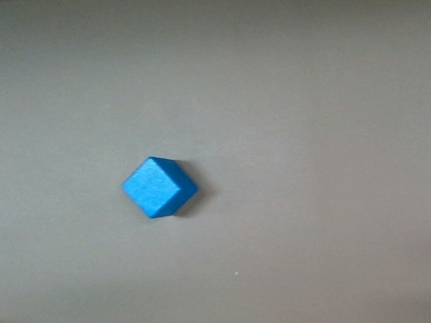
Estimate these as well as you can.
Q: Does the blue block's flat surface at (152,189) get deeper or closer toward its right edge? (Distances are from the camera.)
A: Closer
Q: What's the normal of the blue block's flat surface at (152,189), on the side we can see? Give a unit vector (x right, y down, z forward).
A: (-0.33, -0.05, -0.94)
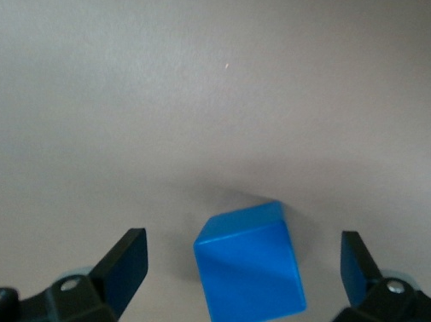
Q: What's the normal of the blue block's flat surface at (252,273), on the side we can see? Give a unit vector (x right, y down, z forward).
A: (-0.15, 0.07, -0.99)
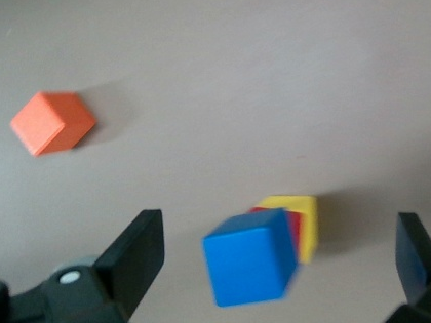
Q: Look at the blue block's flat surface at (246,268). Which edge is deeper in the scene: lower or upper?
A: Lower
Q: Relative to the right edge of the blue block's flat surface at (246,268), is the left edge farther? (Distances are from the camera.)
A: Yes
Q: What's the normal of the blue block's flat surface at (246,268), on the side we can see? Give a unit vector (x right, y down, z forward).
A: (-0.39, 0.14, -0.91)
